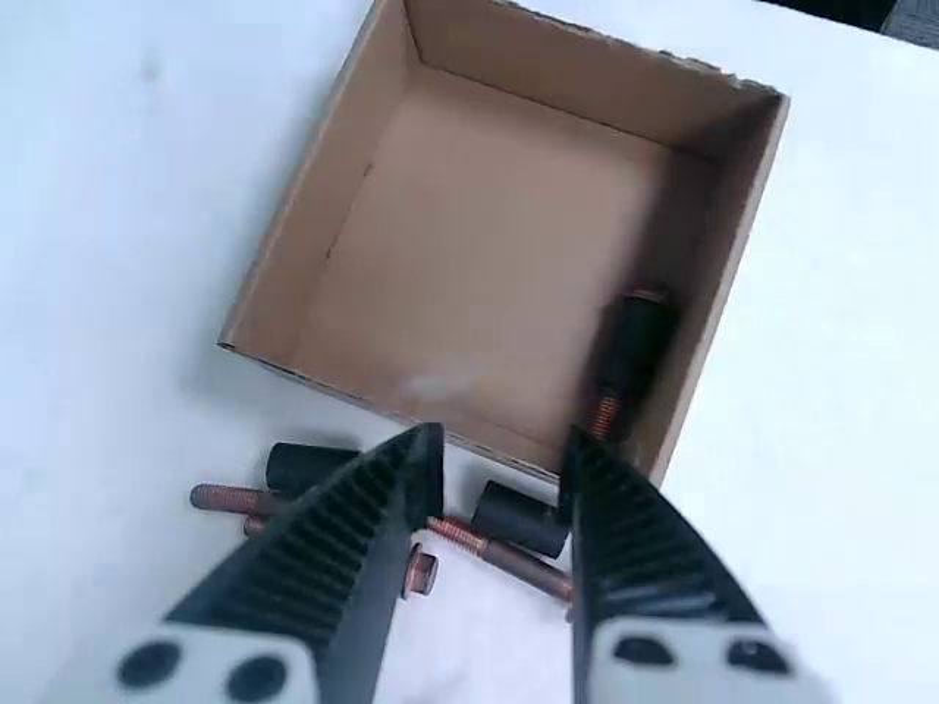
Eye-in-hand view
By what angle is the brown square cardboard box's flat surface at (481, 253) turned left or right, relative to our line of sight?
4 degrees left
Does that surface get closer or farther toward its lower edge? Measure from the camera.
closer
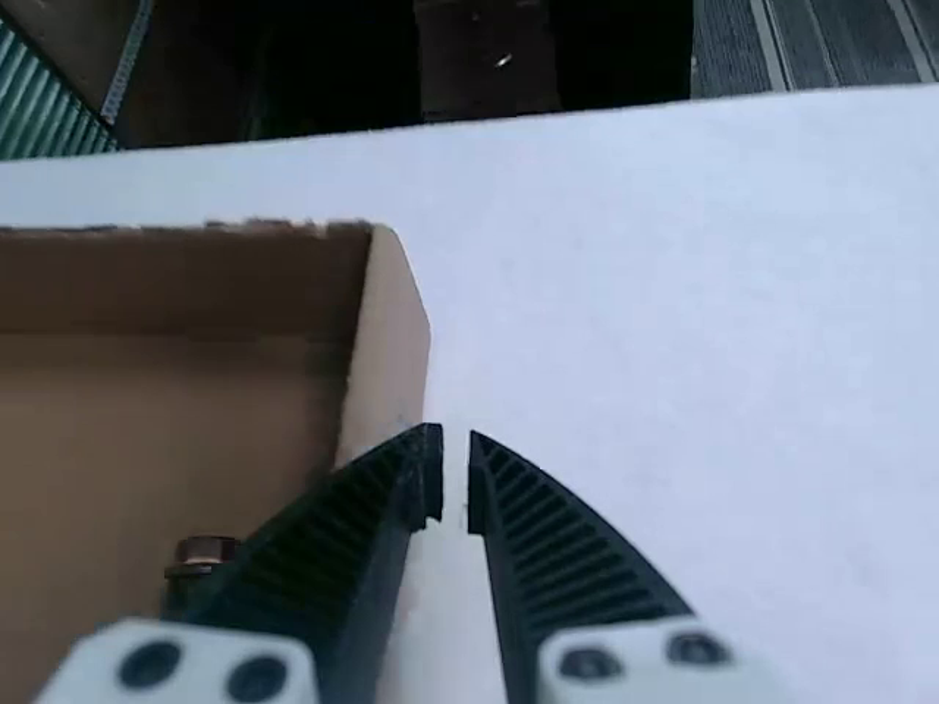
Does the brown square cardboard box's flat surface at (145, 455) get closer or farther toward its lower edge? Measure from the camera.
closer
